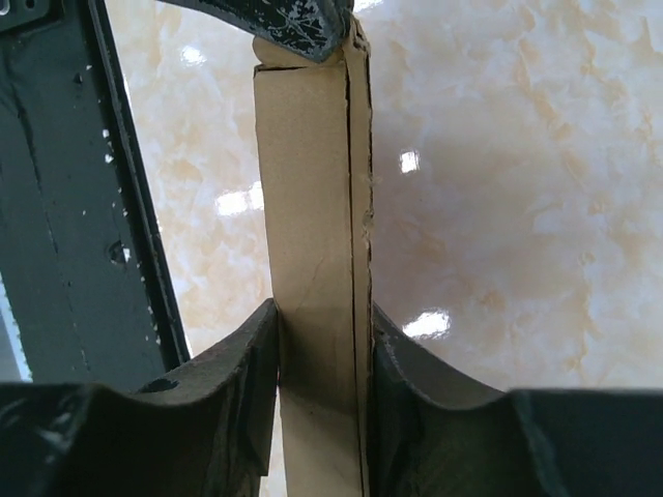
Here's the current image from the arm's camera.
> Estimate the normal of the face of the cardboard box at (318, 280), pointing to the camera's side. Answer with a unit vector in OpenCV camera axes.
(-0.28, 0.24, -0.93)
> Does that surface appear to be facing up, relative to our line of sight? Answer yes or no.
No
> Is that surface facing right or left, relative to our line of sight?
Left
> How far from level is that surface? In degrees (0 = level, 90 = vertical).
8 degrees
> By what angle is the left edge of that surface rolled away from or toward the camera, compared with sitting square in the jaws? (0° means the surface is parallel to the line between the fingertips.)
Away by 17 degrees
